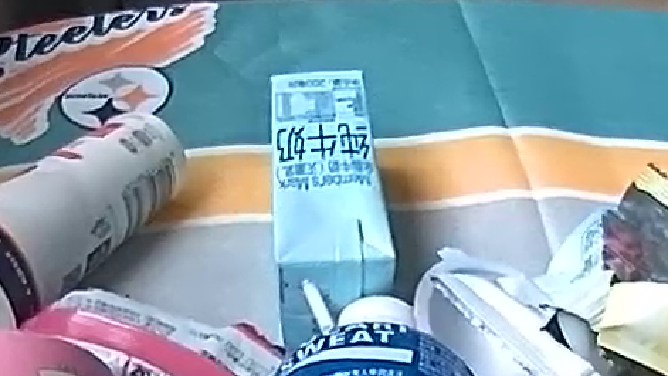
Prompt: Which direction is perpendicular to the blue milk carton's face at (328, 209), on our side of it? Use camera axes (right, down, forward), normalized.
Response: [-0.03, -0.76, -0.65]

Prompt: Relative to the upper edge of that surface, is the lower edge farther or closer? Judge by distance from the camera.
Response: Closer.

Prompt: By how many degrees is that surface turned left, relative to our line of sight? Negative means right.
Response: 3

